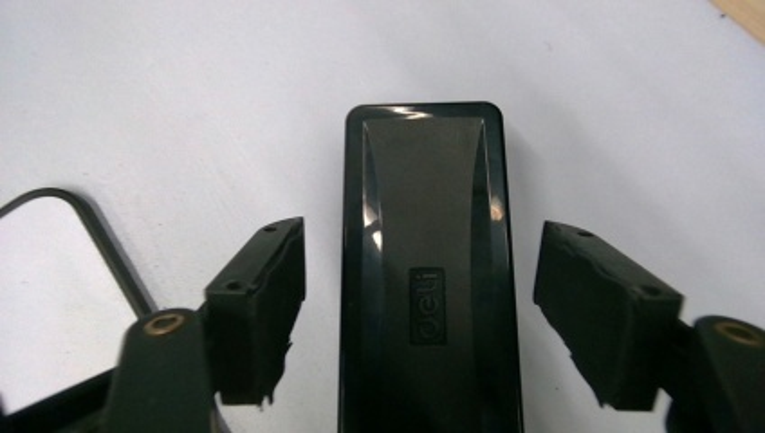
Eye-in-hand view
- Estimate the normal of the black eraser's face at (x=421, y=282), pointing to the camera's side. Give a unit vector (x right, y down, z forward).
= x=-0.06, y=-0.22, z=-0.97
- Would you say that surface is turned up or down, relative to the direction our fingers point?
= up
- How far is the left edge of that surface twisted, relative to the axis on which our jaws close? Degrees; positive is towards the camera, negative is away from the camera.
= -4
